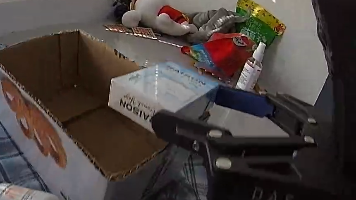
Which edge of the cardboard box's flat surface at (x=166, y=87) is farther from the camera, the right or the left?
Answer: right
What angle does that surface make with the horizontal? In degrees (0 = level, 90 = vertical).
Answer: 4 degrees
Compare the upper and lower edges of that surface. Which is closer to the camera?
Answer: lower
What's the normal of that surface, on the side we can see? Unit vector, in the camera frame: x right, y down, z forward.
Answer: x=0.27, y=-0.86, z=-0.44
